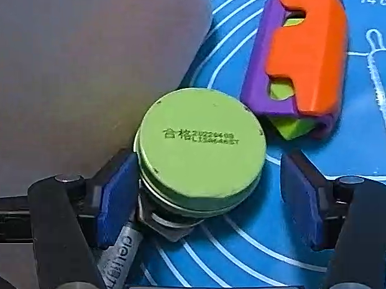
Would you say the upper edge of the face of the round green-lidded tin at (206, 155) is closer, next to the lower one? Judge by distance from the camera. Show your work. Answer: Normal (right, down, forward): (0.07, -0.48, -0.87)
Result: no
